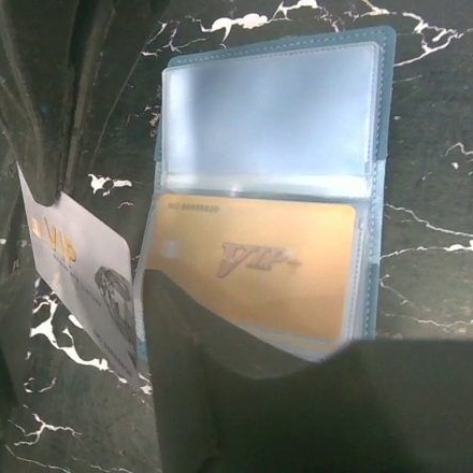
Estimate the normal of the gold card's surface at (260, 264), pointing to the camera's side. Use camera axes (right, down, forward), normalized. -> (-0.24, -0.22, -0.94)
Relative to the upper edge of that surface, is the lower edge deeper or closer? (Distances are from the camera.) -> Closer
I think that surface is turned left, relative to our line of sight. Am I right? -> Yes
